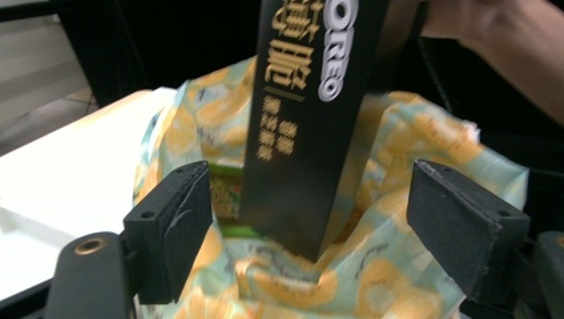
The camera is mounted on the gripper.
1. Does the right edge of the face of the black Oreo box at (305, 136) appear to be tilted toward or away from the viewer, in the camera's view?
Toward.
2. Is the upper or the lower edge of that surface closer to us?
Upper.
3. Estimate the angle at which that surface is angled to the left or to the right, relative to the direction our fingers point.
28 degrees left.
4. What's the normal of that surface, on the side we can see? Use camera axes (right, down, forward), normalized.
(-0.47, 0.24, -0.85)
